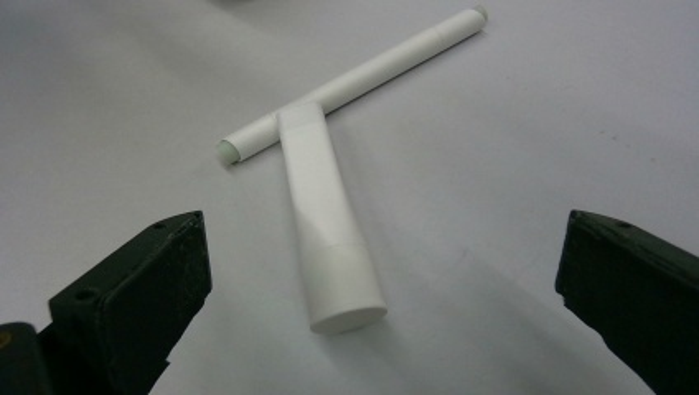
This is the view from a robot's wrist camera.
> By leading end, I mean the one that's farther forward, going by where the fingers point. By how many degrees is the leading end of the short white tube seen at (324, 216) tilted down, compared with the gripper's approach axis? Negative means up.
-40
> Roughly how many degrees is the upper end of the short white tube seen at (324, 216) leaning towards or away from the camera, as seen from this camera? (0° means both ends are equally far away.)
Away by 33 degrees.
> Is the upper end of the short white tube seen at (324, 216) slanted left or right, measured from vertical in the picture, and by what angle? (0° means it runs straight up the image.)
Left by 13 degrees.
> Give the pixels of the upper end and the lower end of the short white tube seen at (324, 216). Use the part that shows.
(298, 105) and (350, 329)
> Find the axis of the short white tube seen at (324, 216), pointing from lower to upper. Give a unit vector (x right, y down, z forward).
x=-0.23, y=-0.82, z=0.52
